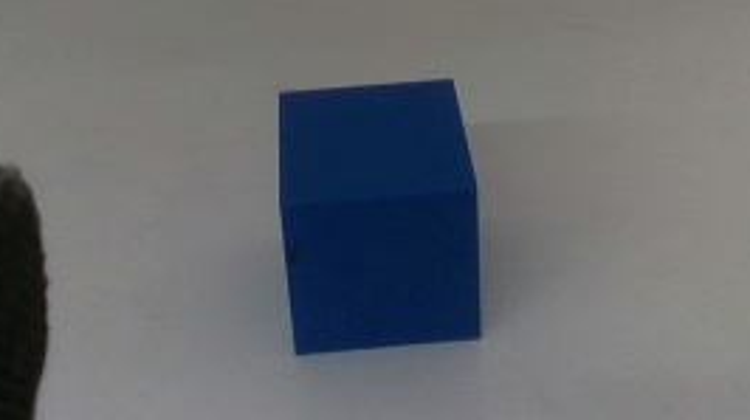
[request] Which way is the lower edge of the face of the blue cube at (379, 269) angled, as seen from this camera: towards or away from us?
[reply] away
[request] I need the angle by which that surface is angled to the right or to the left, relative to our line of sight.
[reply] 7 degrees right
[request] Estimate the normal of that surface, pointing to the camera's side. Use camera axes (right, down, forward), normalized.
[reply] x=0.08, y=0.63, z=-0.77
